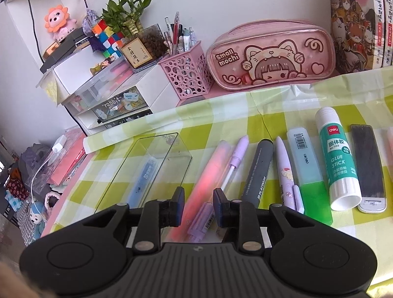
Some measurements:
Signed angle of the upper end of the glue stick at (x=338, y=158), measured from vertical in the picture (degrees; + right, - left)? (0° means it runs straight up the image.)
-13
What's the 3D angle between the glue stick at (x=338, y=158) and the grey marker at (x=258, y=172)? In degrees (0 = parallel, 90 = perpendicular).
9°
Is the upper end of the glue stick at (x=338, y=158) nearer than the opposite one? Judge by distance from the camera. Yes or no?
No
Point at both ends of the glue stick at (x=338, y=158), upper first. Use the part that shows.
(x=322, y=107) and (x=346, y=210)
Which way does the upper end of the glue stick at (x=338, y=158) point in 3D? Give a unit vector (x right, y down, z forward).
x=0.29, y=-0.74, z=0.61
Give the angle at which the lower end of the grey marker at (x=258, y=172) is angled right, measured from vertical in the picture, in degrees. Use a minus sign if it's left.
-15
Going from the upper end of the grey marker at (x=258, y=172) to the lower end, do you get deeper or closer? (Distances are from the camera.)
Closer
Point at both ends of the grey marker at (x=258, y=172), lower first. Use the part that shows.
(x=248, y=206) and (x=267, y=139)
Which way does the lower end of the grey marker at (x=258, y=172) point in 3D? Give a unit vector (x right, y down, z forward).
x=-0.42, y=0.65, z=-0.63
